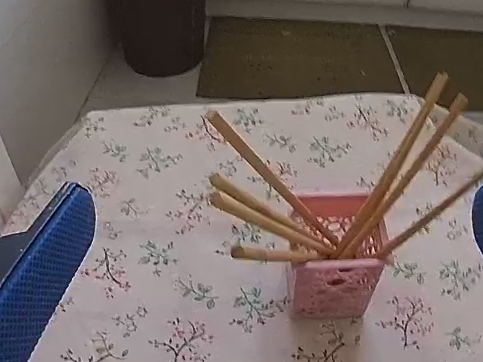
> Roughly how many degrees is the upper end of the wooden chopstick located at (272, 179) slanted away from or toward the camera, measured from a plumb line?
Toward the camera by 11 degrees
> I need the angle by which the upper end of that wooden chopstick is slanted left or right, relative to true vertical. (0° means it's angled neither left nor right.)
Left by 30 degrees
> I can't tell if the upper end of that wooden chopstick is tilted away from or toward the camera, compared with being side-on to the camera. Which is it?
Toward the camera
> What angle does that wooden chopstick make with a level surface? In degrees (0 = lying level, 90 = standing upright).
59 degrees
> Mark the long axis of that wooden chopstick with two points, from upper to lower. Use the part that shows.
(209, 112) and (336, 244)
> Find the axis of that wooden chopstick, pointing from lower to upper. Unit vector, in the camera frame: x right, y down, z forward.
[-0.51, -0.50, -0.70]
